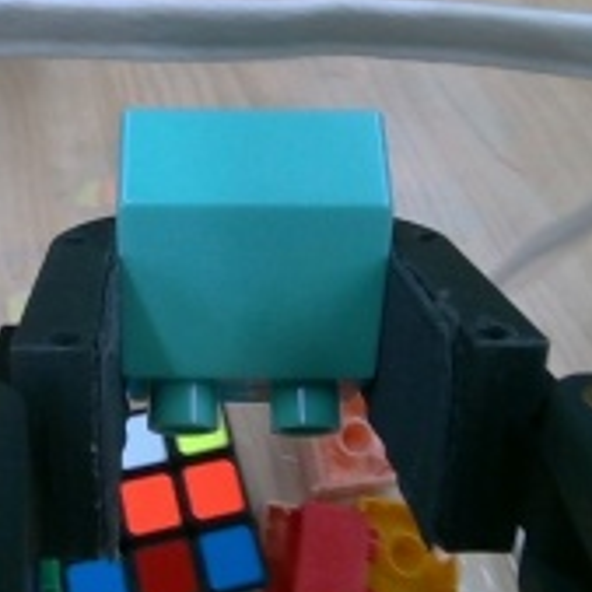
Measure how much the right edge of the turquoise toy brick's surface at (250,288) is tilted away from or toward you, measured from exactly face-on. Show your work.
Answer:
Normal (right, down, forward): x=0.12, y=0.30, z=-0.95
Result: 4 deg away from me.
